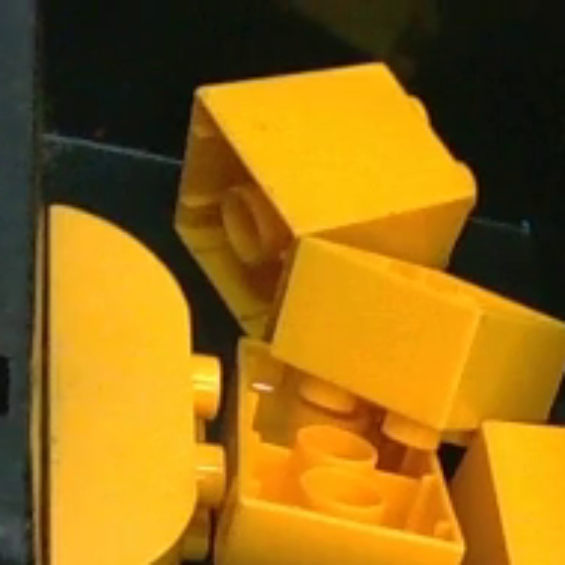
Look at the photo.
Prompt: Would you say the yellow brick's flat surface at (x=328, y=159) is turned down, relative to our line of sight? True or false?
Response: false

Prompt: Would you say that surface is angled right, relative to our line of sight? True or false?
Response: true

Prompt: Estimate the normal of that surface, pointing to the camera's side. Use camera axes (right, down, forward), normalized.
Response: x=0.22, y=-0.66, z=-0.72

